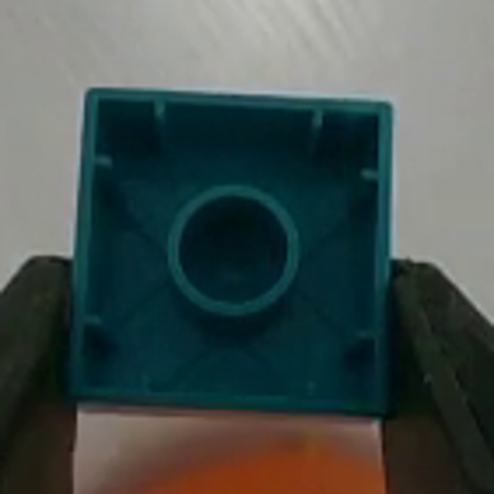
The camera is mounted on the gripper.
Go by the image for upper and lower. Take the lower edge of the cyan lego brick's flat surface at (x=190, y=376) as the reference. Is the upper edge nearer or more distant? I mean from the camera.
More distant

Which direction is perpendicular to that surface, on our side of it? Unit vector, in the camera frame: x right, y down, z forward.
x=0.01, y=-0.27, z=-0.96

